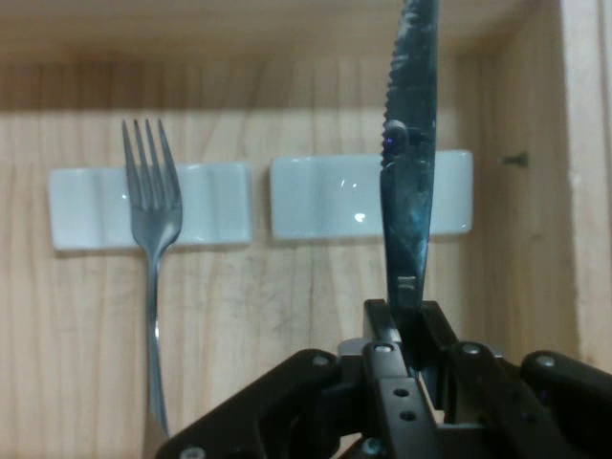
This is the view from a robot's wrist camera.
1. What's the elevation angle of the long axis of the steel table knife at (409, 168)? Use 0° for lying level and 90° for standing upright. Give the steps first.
Ends: upper (418, 0); lower (401, 325)
Axis, lower to upper (right, down, forward): [0.04, -1.00, -0.05]
Up: [-0.04, -0.10, -0.99]
Result: 9°
